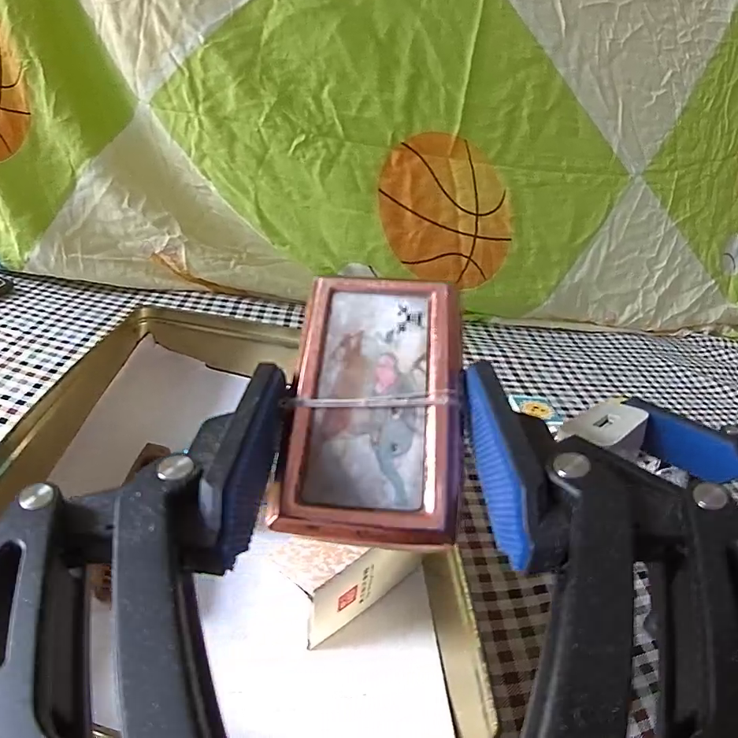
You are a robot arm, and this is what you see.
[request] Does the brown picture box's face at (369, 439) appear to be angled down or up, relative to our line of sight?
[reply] up
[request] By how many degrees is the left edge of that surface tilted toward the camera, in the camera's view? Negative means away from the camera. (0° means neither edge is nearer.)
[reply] -1
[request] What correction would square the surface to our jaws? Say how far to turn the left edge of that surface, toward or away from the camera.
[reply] turn it 1° toward the camera
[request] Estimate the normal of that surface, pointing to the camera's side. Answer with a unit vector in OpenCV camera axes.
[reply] x=-0.01, y=-0.49, z=-0.87
